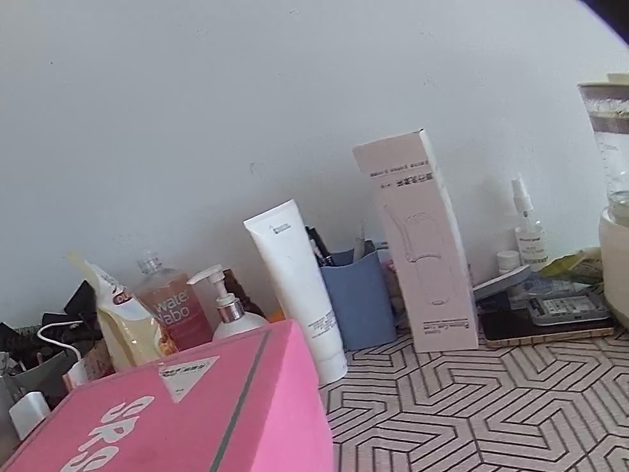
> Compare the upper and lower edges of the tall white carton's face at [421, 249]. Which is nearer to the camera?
Upper
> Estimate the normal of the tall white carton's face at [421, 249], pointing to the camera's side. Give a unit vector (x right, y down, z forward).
(-0.29, 0.27, -0.92)
